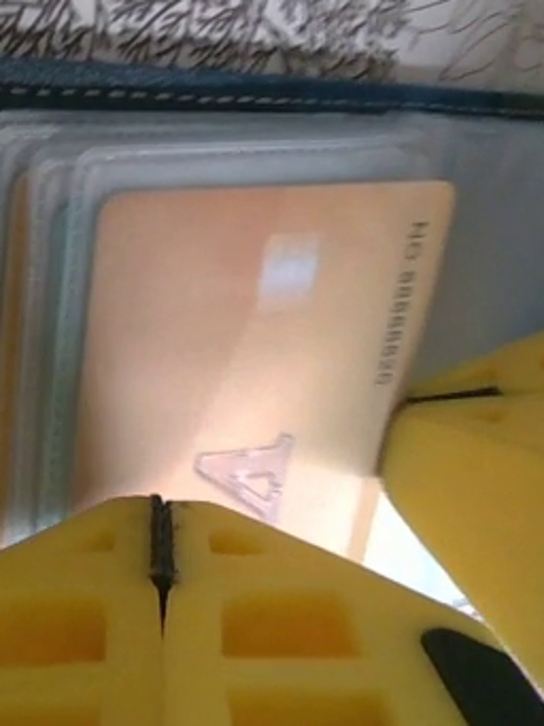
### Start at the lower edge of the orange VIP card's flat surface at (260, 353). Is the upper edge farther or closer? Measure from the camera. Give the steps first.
Normal (right, down, forward): (0.61, 0.42, -0.67)
Result: Closer

